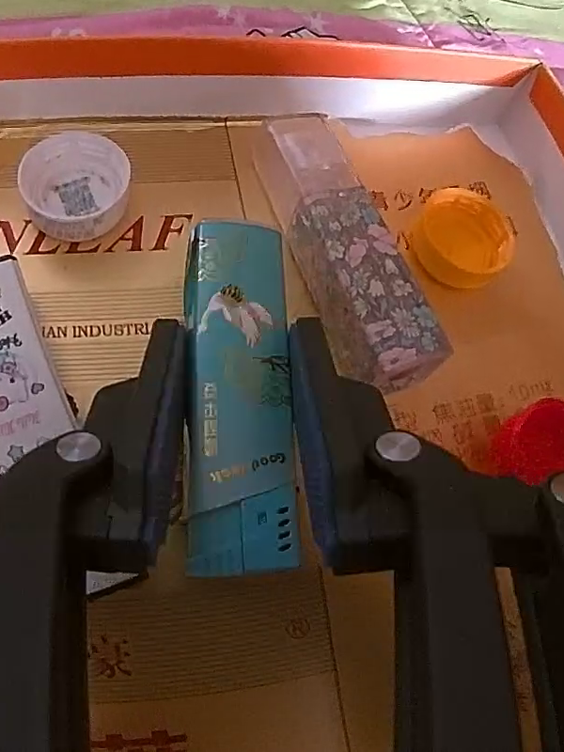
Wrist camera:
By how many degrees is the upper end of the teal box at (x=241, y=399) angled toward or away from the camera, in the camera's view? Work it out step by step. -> Ends: upper (x=238, y=219); lower (x=245, y=577)
Axis, lower to upper (right, down, forward): [-0.05, -0.96, 0.28]
Result: away by 16°
